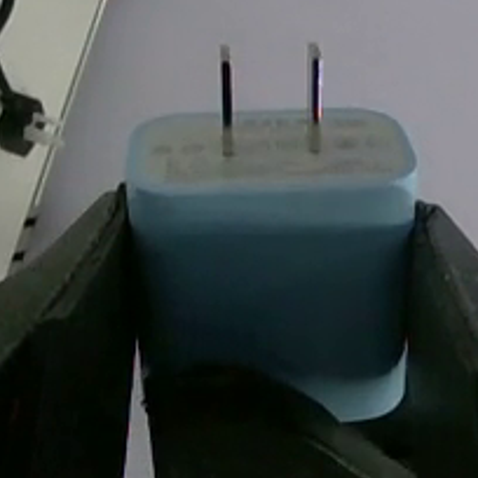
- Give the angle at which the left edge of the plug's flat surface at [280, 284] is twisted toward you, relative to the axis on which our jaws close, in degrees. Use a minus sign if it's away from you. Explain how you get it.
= Normal (right, down, forward): x=0.01, y=0.57, z=-0.82
Line between the fingertips: x=1.00, y=0.02, z=-0.09
Result: 5
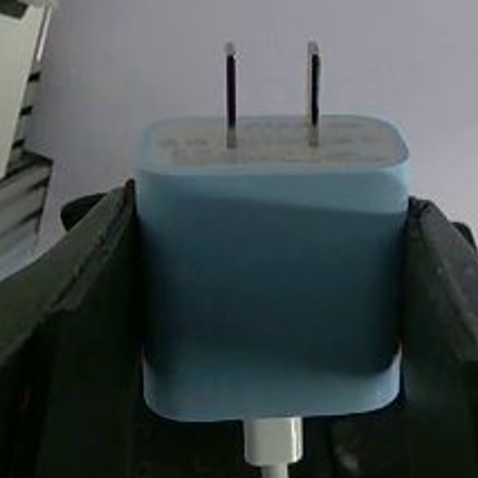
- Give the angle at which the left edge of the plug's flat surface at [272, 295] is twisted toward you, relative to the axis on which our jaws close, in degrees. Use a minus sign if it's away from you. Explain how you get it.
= Normal (right, down, forward): x=0.02, y=0.47, z=-0.88
Line between the fingertips: x=1.00, y=0.02, z=-0.09
Result: 6
